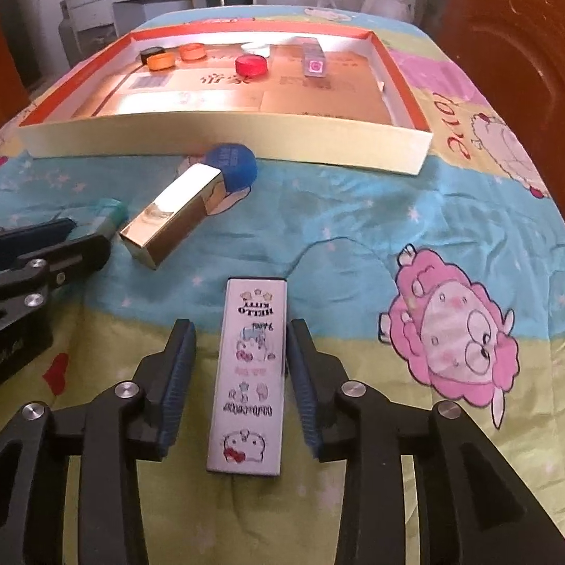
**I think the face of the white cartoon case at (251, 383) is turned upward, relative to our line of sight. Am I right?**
Yes.

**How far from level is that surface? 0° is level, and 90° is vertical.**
2°.

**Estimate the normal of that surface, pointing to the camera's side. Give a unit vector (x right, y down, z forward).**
(0.04, -0.48, -0.88)

